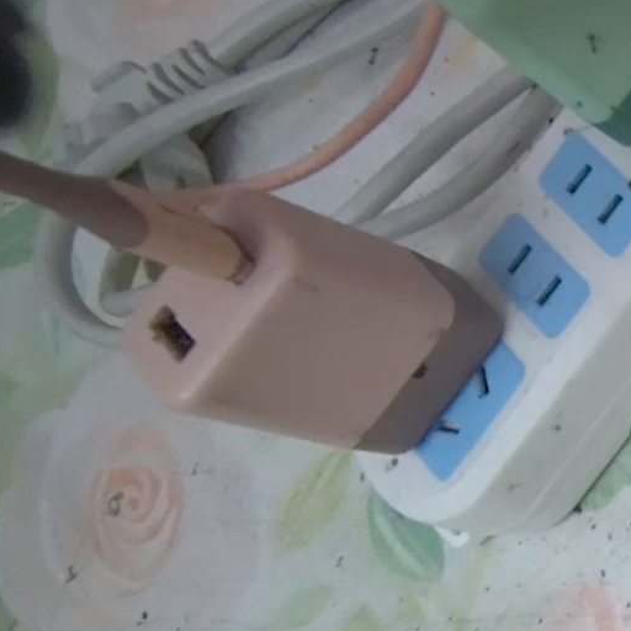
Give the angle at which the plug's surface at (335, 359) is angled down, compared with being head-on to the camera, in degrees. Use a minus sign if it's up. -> 33
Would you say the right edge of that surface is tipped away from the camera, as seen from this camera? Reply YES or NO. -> YES
